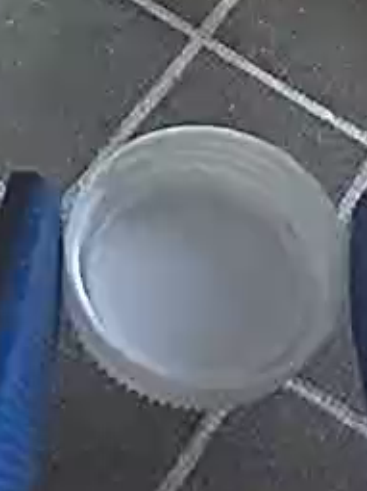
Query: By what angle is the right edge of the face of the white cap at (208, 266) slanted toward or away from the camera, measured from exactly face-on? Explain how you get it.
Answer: Normal (right, down, forward): x=0.16, y=-0.36, z=-0.92
Result: away from the camera by 11°
